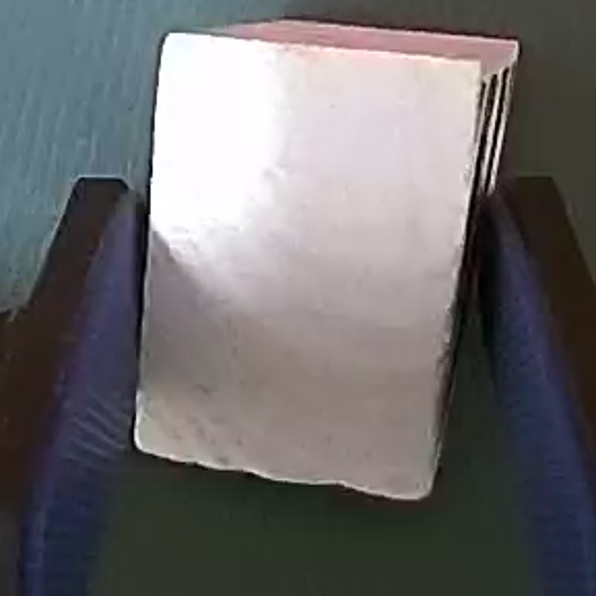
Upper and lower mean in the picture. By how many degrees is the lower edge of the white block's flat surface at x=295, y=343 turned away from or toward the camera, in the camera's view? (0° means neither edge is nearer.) away from the camera by 29°
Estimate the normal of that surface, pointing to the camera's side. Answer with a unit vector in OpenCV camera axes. (-0.13, 0.45, -0.88)
